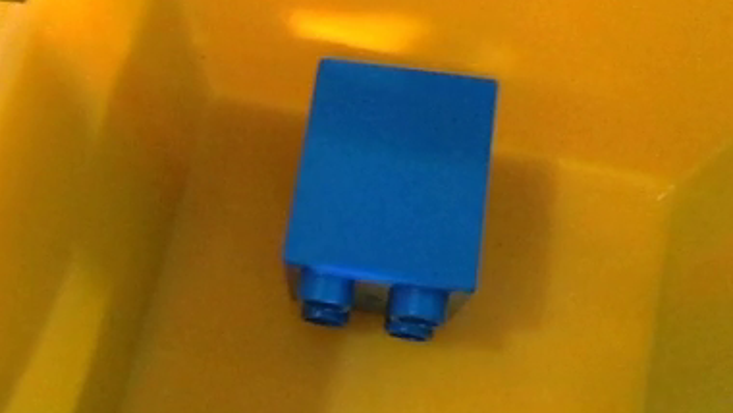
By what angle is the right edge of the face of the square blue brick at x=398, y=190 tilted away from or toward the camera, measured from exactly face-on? away by 6 degrees
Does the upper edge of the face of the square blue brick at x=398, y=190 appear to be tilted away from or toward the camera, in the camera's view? away
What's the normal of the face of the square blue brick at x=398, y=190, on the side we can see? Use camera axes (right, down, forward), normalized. x=0.07, y=-0.33, z=-0.94
